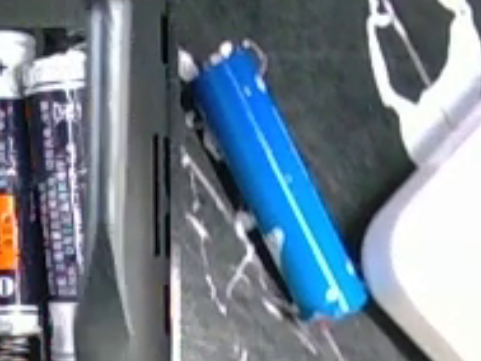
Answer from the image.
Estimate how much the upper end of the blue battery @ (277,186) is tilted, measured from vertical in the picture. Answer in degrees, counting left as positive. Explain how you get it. Ends: upper (214,50); lower (338,320)
Result: 25
